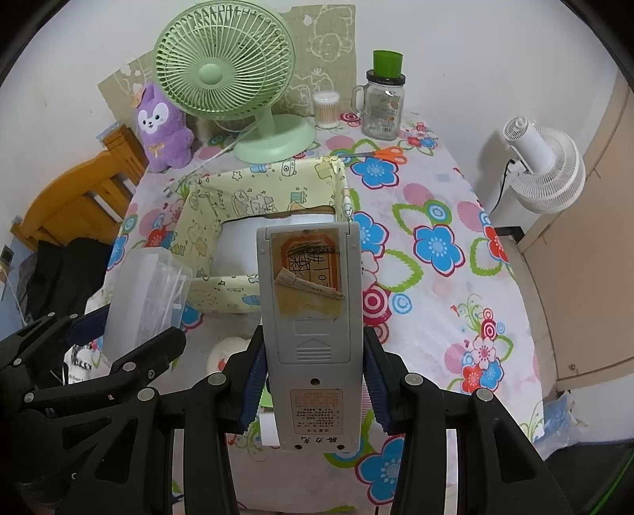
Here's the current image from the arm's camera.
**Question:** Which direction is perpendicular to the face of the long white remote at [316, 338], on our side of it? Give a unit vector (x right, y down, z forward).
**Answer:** x=-0.07, y=0.01, z=-1.00

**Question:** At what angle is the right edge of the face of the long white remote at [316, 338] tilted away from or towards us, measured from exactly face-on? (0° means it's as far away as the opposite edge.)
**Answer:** 4° towards.

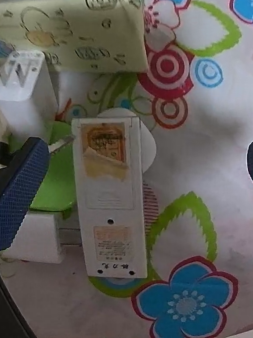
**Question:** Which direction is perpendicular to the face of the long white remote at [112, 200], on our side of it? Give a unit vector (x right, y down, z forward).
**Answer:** x=-0.12, y=0.24, z=-0.96

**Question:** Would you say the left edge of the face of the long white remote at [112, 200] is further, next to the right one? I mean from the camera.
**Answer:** Yep.

